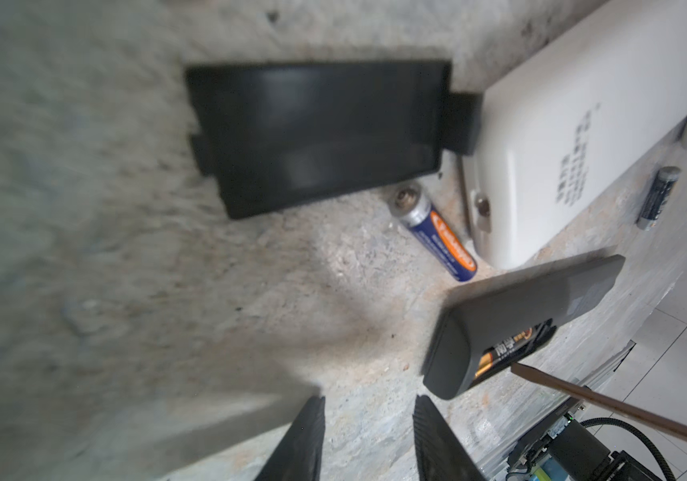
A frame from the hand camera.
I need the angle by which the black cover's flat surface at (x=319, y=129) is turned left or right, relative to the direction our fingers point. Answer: right by 29 degrees
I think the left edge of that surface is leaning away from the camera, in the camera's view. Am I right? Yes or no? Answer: no
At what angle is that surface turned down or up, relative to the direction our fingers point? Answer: down by 6 degrees
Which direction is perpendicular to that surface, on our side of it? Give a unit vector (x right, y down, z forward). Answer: x=0.41, y=0.43, z=-0.80
